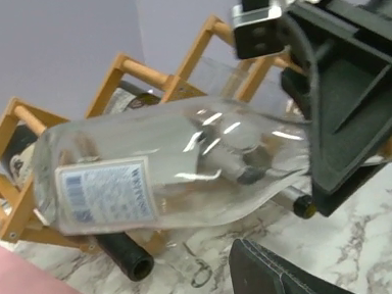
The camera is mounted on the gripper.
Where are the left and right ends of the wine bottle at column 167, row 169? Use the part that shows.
column 33, row 181 and column 309, row 156
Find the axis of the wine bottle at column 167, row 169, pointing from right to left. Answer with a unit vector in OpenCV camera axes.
x=-1.00, y=0.09, z=0.02
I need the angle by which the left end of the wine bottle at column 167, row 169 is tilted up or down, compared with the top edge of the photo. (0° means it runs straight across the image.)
5° down
